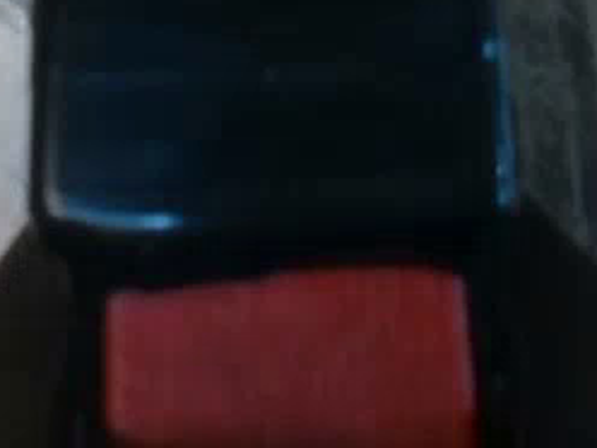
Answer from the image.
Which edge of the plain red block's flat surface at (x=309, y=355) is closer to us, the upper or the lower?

the upper edge

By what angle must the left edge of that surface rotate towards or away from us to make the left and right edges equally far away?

turn it 2° away from us

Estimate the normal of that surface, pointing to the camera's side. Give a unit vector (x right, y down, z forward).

x=0.03, y=0.19, z=-0.98

